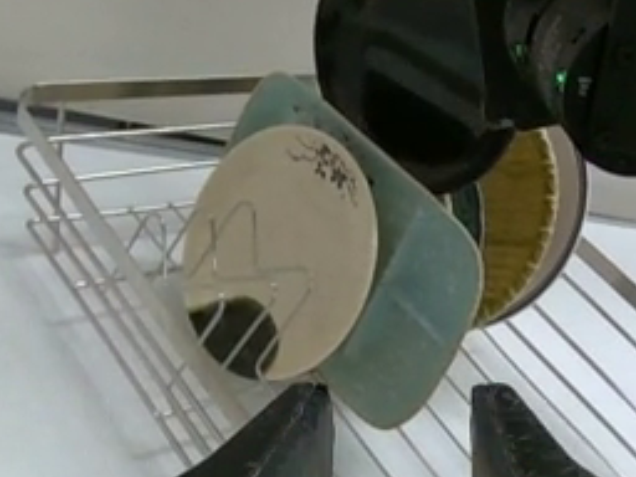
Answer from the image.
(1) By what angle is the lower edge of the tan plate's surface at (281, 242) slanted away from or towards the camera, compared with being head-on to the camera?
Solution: towards by 5 degrees
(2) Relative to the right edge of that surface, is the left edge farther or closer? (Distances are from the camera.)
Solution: farther
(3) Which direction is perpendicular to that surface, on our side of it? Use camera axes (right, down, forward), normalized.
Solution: (-0.63, -0.07, -0.77)
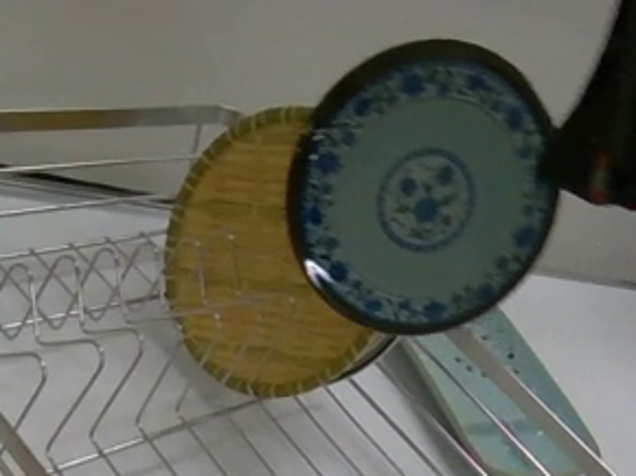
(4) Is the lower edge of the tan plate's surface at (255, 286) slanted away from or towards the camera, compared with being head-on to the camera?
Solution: towards
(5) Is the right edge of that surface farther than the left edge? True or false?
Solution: false
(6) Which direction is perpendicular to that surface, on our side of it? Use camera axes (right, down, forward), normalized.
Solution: (-0.42, -0.25, -0.87)
